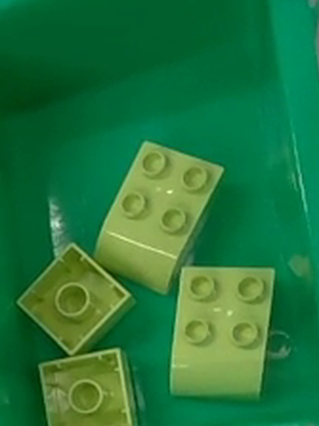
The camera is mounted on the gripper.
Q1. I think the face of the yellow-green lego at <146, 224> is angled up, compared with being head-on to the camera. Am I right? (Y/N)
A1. Y

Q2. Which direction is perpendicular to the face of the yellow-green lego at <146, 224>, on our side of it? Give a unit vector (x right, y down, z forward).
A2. x=-0.11, y=-0.30, z=-0.95

